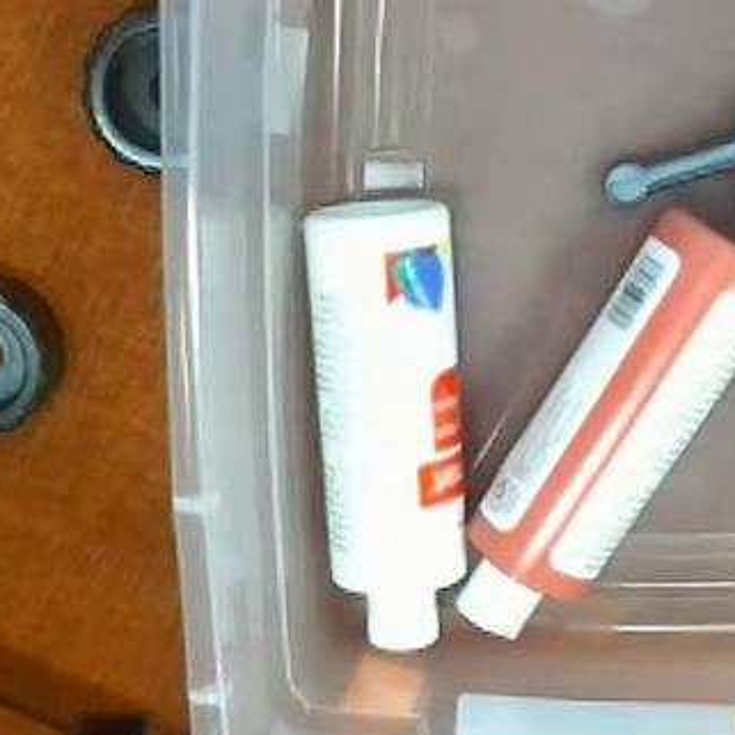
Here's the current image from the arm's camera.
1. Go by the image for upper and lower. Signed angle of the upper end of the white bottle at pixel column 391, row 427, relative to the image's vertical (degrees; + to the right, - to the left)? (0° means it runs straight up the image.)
-4
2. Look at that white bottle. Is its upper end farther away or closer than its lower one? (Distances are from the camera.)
Closer
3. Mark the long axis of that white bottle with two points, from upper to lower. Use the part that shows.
column 377, row 199 and column 406, row 651
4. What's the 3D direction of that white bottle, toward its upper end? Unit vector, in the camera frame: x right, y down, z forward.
x=-0.07, y=-0.92, z=-0.39
